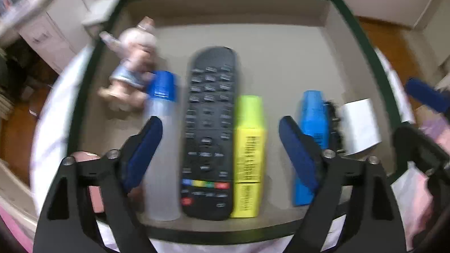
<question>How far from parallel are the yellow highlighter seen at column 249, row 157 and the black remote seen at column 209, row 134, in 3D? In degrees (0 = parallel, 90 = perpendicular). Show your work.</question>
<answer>Ends: upper column 250, row 95; lower column 245, row 218
Axis, lower to upper (right, down, forward): (0.05, -0.98, 0.17)
Other ends: upper column 213, row 46; lower column 207, row 220
Other axis, lower to upper: (0.01, -0.98, 0.17)
Result: 2 degrees</answer>
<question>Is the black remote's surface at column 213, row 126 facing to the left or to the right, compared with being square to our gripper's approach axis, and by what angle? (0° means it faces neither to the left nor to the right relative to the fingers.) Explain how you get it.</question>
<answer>Normal (right, down, forward): (0.01, -0.17, -0.98)
Fingers: (-0.04, -0.55, 0.83)
Result: left by 3 degrees</answer>
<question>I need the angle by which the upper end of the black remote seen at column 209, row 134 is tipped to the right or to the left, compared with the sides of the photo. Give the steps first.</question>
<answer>Ends: upper column 213, row 46; lower column 207, row 220
Result: right by 2 degrees</answer>
